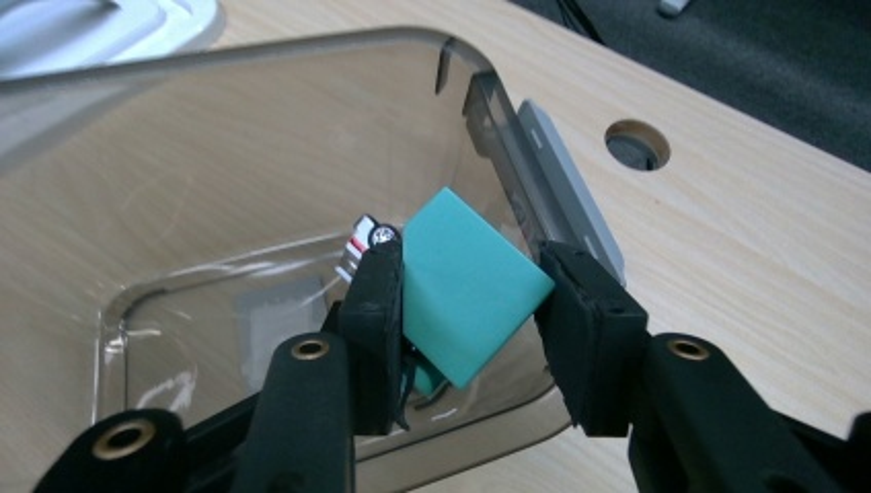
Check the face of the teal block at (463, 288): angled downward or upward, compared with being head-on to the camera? Up
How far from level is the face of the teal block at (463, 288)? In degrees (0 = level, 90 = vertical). 14 degrees
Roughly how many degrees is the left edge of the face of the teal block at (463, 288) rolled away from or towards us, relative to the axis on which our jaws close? 8 degrees away
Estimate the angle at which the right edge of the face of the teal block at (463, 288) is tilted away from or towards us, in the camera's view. 4 degrees towards
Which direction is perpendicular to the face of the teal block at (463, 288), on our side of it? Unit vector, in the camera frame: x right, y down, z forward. [-0.13, -0.32, -0.94]
